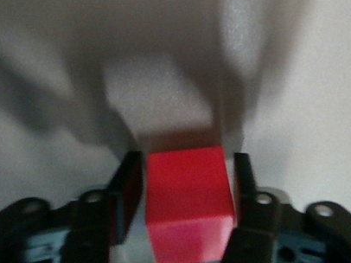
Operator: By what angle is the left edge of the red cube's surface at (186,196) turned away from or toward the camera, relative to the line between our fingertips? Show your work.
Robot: Normal (right, down, forward): (-0.12, -0.73, -0.67)
Line between the fingertips: (0.99, -0.01, -0.10)
Result: away by 2°
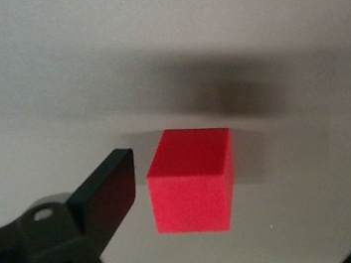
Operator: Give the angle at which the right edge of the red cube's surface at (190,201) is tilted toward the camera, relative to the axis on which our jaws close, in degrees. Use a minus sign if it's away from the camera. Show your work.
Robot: Normal (right, down, forward): (-0.21, 0.55, -0.81)
Line between the fingertips: (0.97, 0.01, -0.24)
Result: 0
